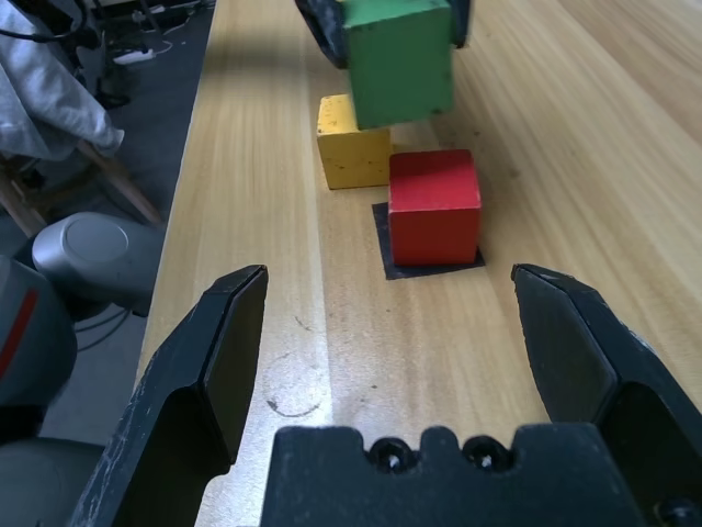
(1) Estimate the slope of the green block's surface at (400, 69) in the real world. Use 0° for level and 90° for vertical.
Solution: 84°
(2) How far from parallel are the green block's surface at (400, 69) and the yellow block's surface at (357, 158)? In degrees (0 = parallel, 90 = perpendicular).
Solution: 8°
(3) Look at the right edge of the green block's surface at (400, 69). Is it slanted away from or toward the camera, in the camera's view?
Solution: away from the camera
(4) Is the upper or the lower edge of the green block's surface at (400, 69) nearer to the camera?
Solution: the upper edge
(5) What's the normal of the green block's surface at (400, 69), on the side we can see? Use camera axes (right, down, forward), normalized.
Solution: x=0.11, y=0.71, z=-0.69
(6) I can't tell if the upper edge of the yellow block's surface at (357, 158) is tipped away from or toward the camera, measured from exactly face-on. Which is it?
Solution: toward the camera
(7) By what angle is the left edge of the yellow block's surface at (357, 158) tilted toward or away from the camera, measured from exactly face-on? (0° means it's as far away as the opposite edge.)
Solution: 0°
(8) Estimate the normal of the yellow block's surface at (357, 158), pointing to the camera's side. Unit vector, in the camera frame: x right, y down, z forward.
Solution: x=-0.01, y=0.77, z=-0.64
